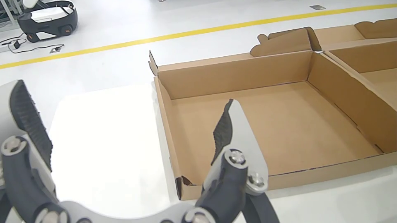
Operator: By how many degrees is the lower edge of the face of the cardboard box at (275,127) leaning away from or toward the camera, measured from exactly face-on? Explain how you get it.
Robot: Normal (right, down, forward): x=0.05, y=-0.70, z=-0.71
Result: 43° toward the camera
